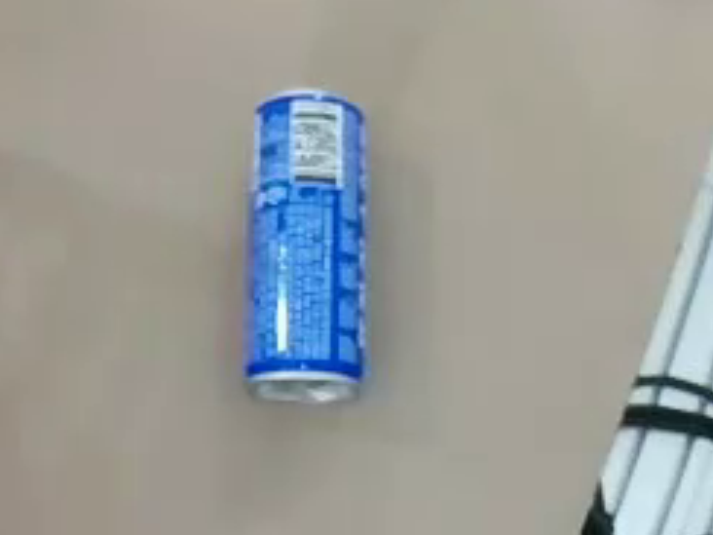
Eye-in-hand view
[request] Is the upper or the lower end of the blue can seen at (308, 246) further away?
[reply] upper
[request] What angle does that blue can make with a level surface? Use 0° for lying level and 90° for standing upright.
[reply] 0°
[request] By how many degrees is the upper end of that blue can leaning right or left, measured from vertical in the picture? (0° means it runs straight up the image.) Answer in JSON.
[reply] {"direction": "right", "degrees": 1}
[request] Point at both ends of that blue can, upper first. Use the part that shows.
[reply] (310, 91) and (305, 401)
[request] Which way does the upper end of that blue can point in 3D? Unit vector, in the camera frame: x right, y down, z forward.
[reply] x=0.01, y=-0.97, z=0.24
